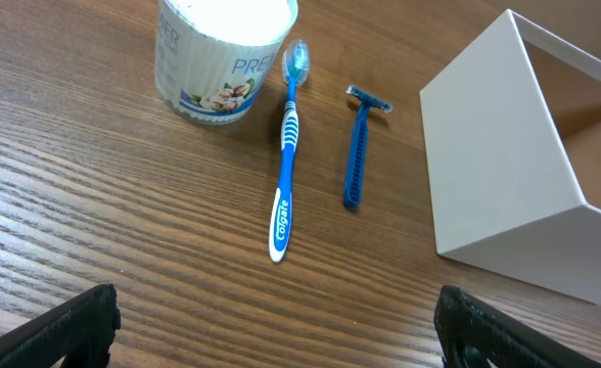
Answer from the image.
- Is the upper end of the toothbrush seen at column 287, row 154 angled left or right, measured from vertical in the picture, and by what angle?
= 5 deg right
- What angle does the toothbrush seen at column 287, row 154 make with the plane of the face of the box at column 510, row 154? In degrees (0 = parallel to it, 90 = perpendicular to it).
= 3 deg
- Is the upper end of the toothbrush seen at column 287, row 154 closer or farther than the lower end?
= farther
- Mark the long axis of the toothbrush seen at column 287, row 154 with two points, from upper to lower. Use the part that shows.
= column 298, row 40 and column 277, row 262
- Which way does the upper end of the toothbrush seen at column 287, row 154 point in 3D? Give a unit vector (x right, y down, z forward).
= (0.06, -0.87, 0.49)
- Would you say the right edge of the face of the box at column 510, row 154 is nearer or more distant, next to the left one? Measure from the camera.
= nearer
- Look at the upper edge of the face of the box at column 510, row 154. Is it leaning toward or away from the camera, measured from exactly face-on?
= away from the camera
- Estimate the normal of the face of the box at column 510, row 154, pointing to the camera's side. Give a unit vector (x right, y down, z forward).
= (-0.91, -0.30, -0.29)
